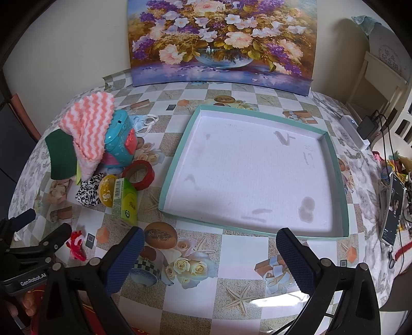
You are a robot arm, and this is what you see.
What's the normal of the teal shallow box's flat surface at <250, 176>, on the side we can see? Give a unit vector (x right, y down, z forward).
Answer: (-0.05, -0.55, -0.83)
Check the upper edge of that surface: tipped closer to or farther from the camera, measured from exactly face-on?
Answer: farther
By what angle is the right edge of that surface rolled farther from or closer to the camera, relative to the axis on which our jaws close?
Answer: closer by 2 deg
